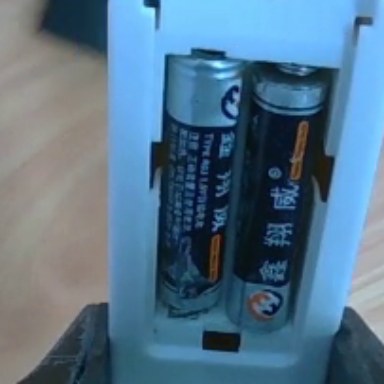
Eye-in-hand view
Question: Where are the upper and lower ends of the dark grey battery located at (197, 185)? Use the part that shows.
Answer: (207, 53) and (187, 315)

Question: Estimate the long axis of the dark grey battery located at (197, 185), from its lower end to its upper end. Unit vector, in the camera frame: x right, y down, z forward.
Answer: x=0.06, y=-0.84, z=-0.53

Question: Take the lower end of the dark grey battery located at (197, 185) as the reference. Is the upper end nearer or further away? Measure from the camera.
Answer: Nearer

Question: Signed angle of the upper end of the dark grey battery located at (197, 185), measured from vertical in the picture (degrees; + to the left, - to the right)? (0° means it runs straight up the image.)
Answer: -4

